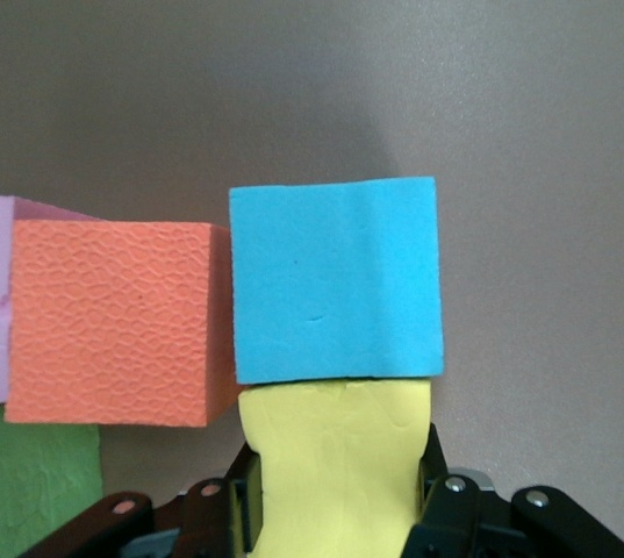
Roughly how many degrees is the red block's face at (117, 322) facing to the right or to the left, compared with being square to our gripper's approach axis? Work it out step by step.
Normal (right, down, forward): x=-0.13, y=-0.03, z=-0.99
Fingers: x=0.13, y=-0.11, z=0.99
Result: 0 degrees
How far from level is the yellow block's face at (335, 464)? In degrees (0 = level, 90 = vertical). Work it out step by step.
Normal (right, down, forward): x=-0.17, y=0.01, z=-0.98
Up: x=-0.14, y=-0.02, z=-0.99
Result: 3 degrees
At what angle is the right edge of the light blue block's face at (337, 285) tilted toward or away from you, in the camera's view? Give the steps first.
Normal (right, down, forward): x=-0.15, y=-0.03, z=-0.99
Result: 5 degrees toward
